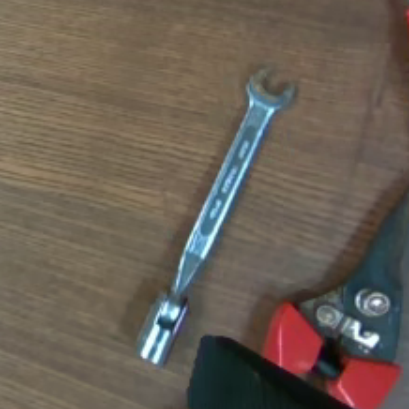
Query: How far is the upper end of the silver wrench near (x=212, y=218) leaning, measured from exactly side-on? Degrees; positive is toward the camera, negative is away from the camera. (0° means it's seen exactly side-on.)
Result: -6
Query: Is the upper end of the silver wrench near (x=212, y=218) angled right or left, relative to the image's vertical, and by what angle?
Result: Right by 25°
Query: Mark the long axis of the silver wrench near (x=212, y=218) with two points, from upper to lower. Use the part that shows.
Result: (x=279, y=71) and (x=146, y=359)
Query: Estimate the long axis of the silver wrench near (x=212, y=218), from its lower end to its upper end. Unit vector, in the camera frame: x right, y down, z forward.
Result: x=0.40, y=-0.91, z=0.12
